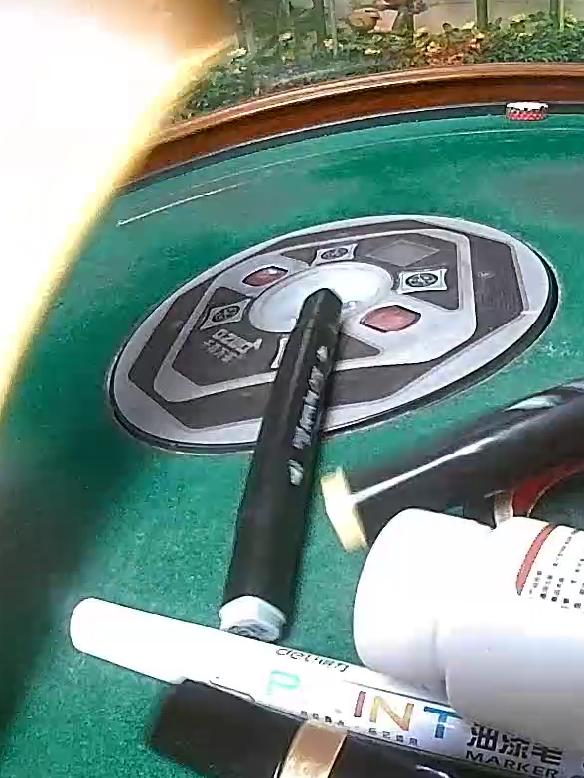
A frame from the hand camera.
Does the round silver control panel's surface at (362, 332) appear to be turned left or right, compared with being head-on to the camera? Left.
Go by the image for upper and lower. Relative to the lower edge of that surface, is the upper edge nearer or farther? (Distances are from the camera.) Farther.
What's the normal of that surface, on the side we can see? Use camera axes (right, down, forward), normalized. [-0.27, -0.80, -0.54]
